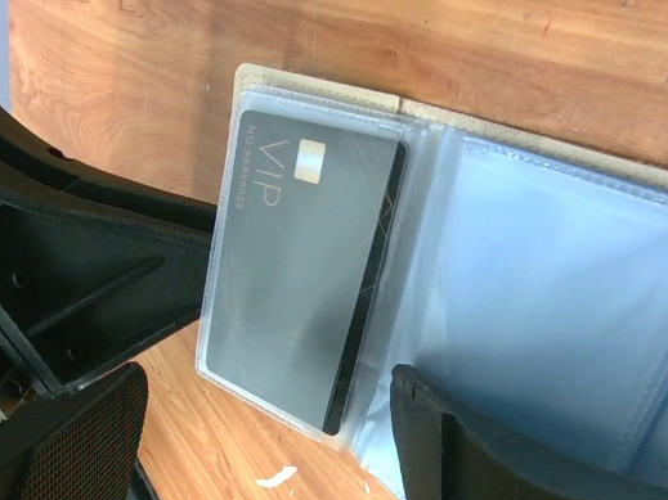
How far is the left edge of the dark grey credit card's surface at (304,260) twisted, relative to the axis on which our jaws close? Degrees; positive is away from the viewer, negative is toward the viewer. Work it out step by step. Normal (right, down, forward): x=-0.52, y=0.10, z=-0.85
Line between the fingertips: x=1.00, y=0.01, z=0.07
Result: 36
